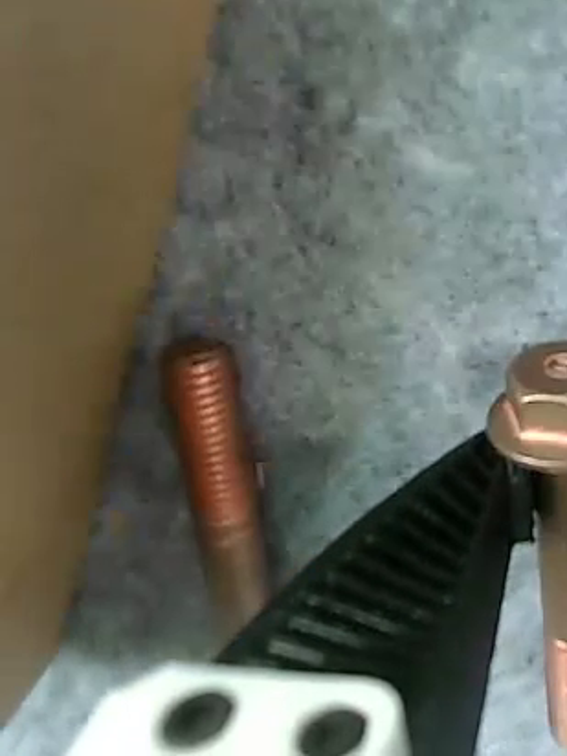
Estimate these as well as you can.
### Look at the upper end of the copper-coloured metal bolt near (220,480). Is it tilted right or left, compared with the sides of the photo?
Left.

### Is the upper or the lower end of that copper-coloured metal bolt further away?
Lower.

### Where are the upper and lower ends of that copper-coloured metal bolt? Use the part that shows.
(191,338) and (250,628)

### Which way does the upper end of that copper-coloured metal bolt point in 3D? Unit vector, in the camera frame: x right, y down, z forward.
(-0.16, -0.92, -0.37)

